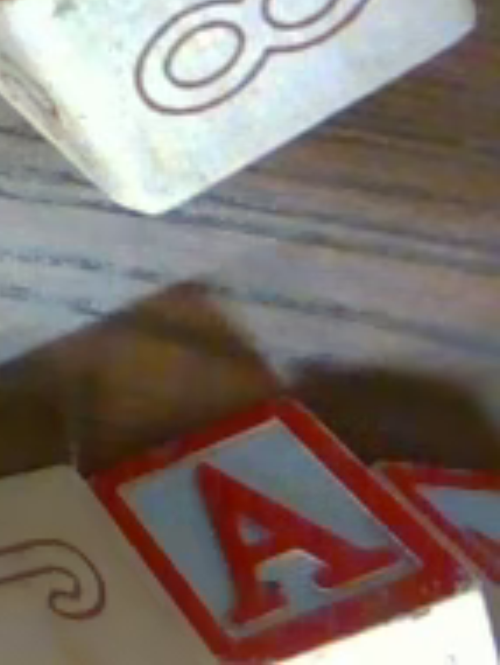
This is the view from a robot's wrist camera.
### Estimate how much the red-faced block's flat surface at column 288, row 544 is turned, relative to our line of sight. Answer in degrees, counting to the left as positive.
-6

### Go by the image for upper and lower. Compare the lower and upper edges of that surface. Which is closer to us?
The lower edge

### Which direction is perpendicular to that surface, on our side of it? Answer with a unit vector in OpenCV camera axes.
[0.07, -0.57, -0.82]

